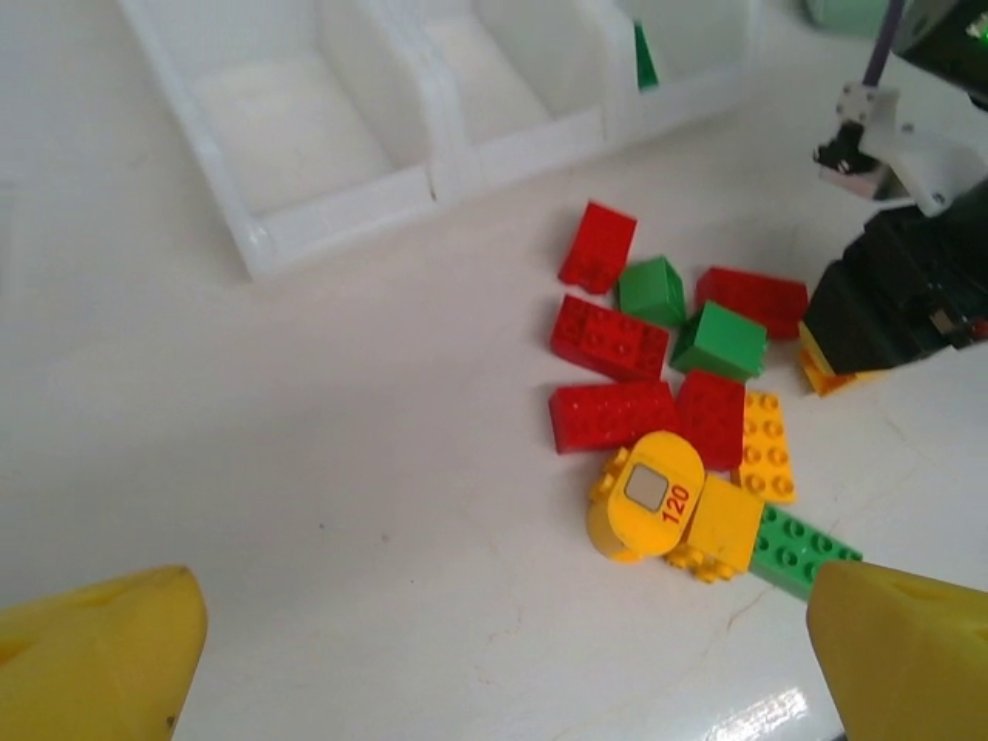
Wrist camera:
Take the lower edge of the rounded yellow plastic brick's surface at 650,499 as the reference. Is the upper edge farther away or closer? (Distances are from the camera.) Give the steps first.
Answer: Normal (right, down, forward): x=0.17, y=-0.40, z=-0.90
Result: farther away
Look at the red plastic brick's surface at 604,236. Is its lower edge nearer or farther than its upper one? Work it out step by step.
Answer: Normal (right, down, forward): x=0.16, y=-0.38, z=-0.91
Result: nearer
